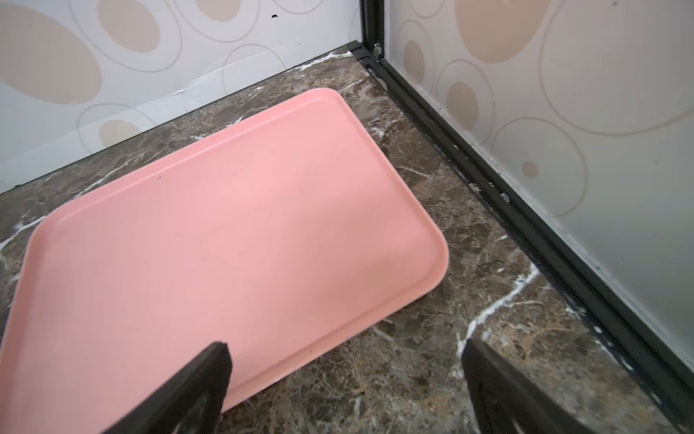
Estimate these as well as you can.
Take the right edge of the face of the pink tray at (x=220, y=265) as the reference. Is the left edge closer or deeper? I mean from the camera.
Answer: deeper
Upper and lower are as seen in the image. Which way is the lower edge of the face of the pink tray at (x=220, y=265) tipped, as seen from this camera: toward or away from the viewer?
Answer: toward
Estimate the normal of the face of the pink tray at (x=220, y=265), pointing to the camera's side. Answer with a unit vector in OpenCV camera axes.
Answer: (-0.14, -0.48, -0.87)
